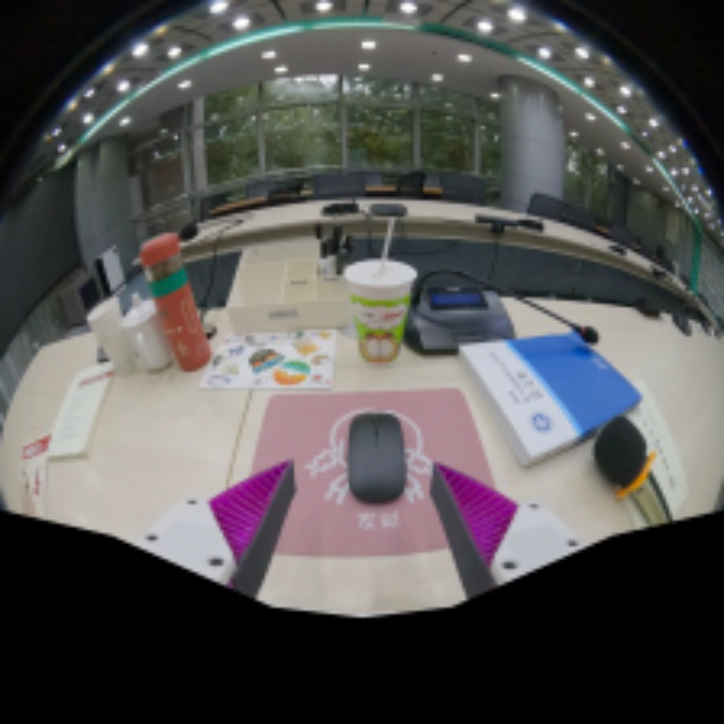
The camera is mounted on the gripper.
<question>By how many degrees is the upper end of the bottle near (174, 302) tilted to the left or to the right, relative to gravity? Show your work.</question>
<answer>Ends: upper (156, 237); lower (198, 366)
Axis, lower to upper (right, down, forward): [-0.04, -0.79, -0.61]
Up: [-0.02, -0.77, -0.64]
Result: 0 degrees</answer>
